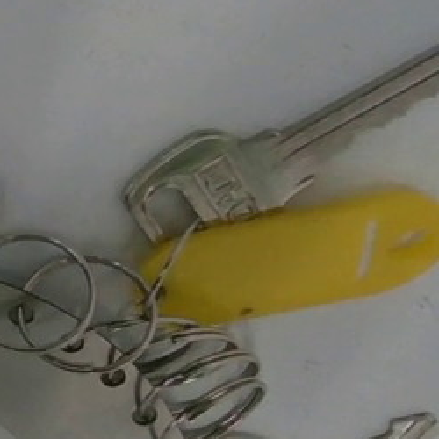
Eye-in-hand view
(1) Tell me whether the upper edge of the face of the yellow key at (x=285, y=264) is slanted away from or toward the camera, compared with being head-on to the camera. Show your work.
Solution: Normal (right, down, forward): x=0.37, y=0.43, z=-0.83
Result: Toward the camera
